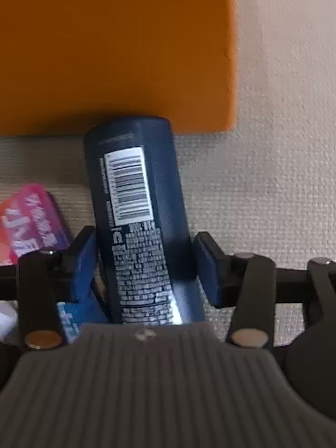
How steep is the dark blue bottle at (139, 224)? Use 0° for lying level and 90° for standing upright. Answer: 9 degrees
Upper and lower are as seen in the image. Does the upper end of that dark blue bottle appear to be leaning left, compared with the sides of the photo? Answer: yep
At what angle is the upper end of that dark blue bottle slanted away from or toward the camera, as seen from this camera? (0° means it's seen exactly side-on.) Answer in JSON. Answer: {"direction": "away", "degrees": 6}
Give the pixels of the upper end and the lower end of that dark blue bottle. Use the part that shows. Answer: (123, 118) and (156, 329)
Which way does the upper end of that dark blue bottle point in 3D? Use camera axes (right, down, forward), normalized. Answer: [-0.17, -0.98, 0.09]
